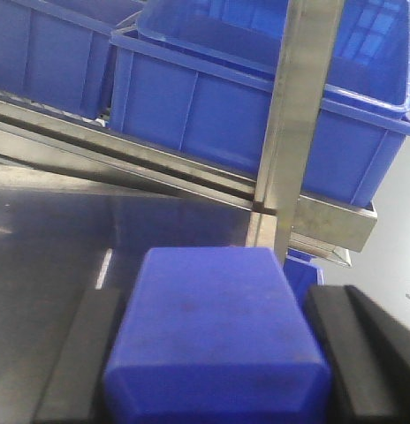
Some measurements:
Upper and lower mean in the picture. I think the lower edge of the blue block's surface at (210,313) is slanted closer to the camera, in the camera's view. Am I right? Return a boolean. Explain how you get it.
Normal (right, down, forward): x=-0.01, y=-0.93, z=-0.36
Result: true
